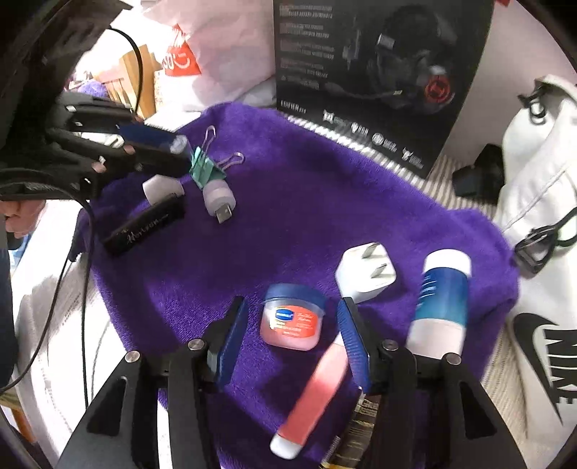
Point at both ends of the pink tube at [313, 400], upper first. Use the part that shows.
[347, 343] and [273, 453]
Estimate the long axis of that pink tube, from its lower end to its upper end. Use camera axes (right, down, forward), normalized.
[0.52, -0.74, 0.41]
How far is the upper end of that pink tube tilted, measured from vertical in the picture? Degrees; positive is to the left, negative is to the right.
-34
